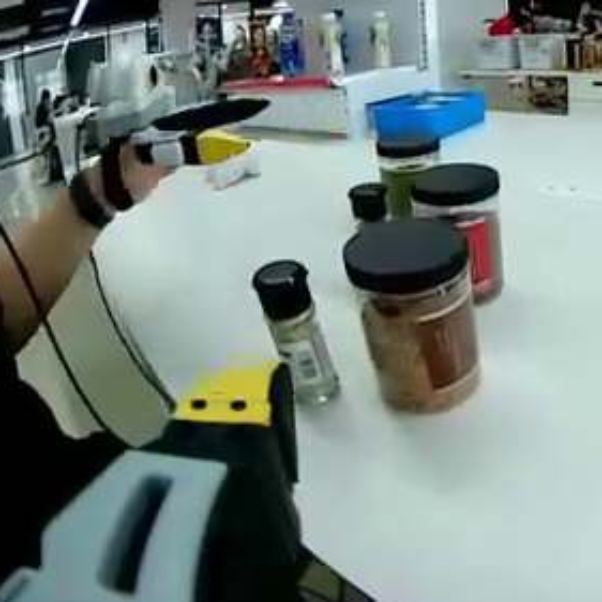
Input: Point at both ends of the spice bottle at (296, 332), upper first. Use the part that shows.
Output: (274, 262) and (323, 401)
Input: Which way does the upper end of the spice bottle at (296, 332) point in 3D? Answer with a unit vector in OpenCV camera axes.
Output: (-0.24, -0.84, -0.48)
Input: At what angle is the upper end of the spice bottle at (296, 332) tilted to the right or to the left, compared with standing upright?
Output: 0°
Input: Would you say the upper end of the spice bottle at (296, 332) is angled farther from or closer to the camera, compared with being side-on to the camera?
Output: closer
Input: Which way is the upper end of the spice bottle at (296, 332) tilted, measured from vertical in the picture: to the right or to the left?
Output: left
